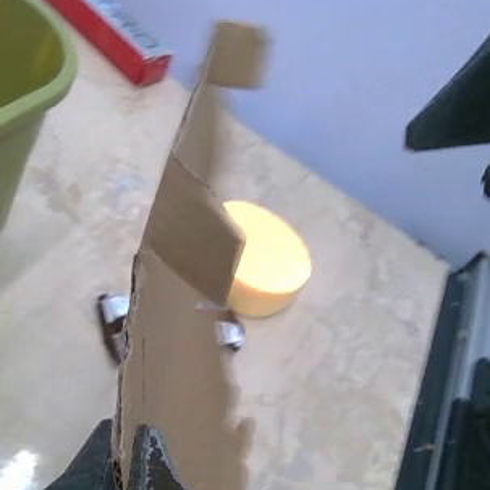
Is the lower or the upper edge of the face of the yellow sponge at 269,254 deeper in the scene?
upper

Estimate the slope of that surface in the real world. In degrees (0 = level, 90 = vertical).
2°

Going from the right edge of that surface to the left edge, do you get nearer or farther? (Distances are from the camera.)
nearer

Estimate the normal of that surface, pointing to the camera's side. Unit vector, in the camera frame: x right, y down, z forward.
(0.45, -0.64, -0.63)

